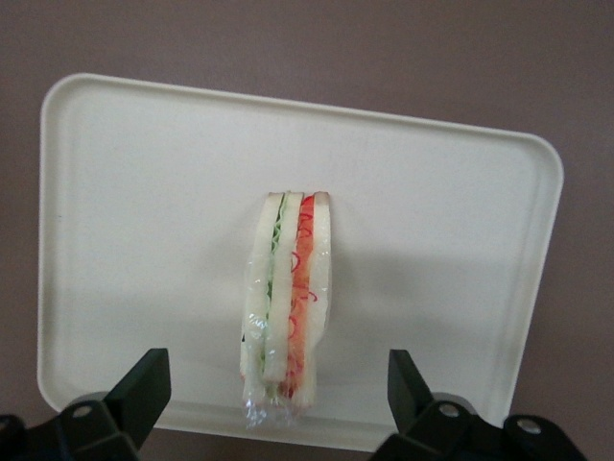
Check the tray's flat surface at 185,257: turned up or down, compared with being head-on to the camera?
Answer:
down
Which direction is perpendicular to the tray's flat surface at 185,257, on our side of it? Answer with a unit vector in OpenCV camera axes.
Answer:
x=0.00, y=0.14, z=-0.99
